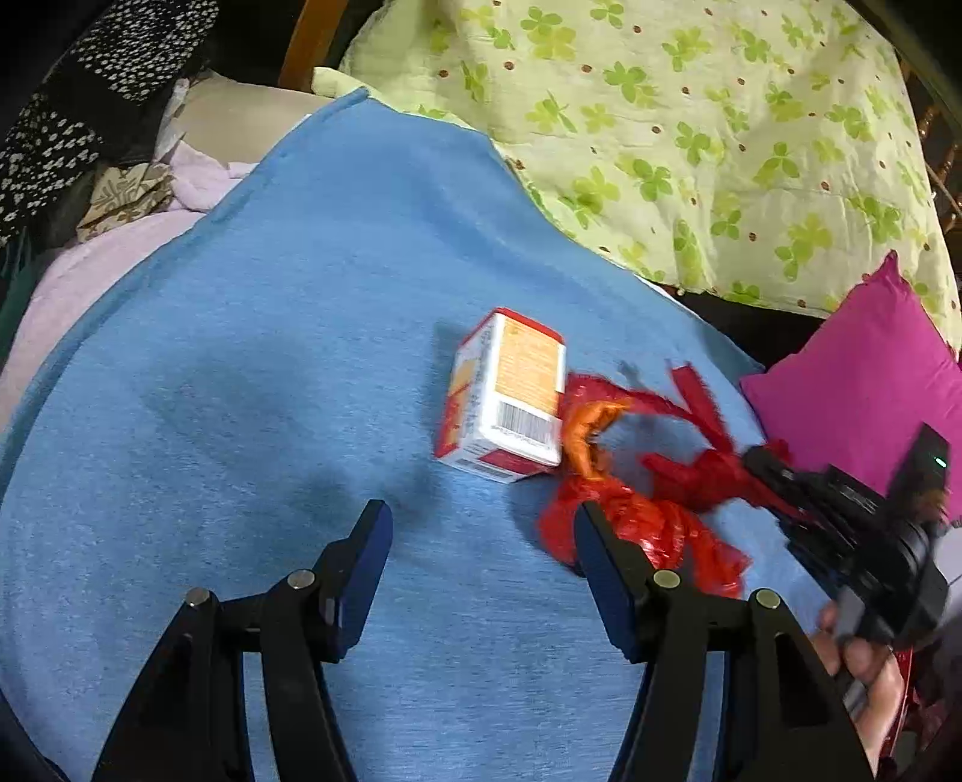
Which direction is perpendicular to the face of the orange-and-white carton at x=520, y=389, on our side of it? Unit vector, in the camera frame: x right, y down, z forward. x=0.43, y=-0.43, z=-0.79
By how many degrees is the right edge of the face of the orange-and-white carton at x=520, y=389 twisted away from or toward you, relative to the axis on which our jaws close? Away by 24 deg.
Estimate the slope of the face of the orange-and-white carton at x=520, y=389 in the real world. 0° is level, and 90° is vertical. 11 deg.
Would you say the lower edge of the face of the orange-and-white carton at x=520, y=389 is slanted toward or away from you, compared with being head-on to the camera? Toward.
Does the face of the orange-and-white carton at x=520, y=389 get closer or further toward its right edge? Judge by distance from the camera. Further.
